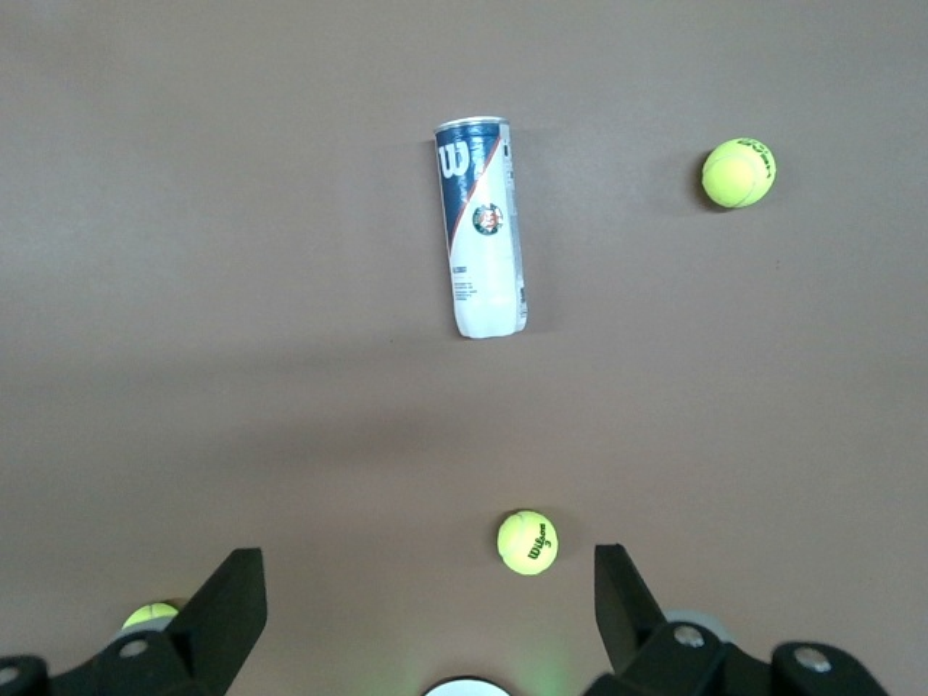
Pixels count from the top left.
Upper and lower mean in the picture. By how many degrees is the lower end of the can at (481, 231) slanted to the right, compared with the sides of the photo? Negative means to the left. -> 5
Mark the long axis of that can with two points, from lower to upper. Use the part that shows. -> (491, 337) and (471, 118)
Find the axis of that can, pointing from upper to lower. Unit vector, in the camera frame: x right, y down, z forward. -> (0.10, 0.98, 0.19)
